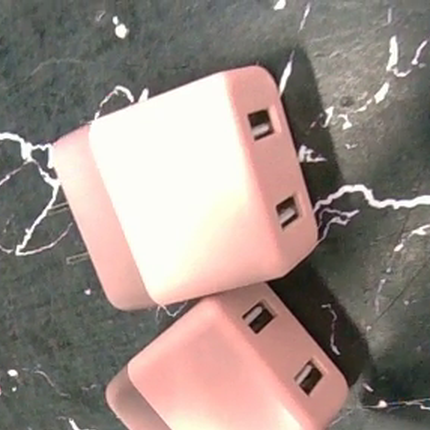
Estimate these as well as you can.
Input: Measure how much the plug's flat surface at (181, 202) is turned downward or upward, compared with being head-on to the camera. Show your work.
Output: Normal (right, down, forward): (-0.39, 0.22, -0.89)
Result: 13 degrees down
